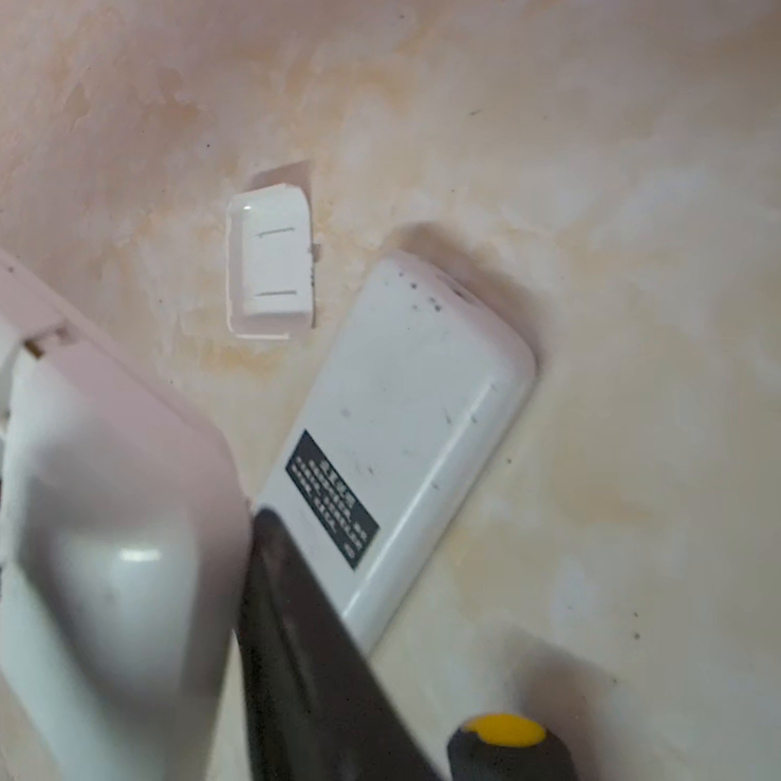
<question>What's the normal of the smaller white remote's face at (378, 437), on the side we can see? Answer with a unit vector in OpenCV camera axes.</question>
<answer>(-0.65, 0.03, -0.76)</answer>
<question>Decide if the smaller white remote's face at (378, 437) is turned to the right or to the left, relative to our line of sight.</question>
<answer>left</answer>
